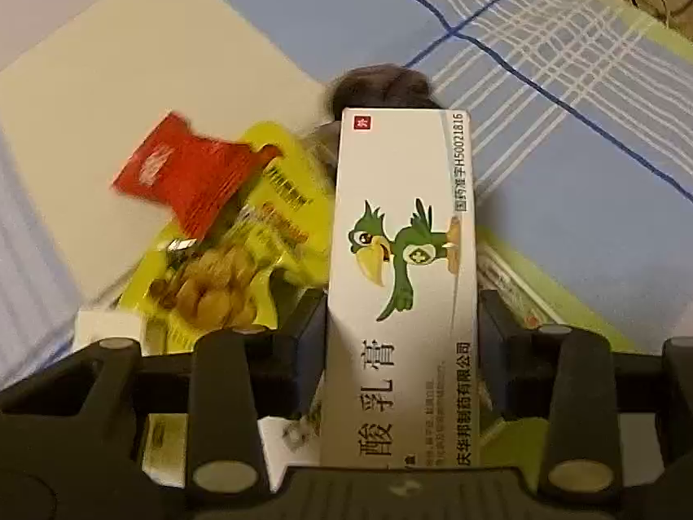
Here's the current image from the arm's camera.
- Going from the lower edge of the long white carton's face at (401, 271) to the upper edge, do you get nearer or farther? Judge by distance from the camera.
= Farther.
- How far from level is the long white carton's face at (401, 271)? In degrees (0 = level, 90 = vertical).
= 3 degrees.
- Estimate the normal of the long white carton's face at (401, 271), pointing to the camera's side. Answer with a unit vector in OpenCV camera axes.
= x=-0.08, y=-0.34, z=-0.94
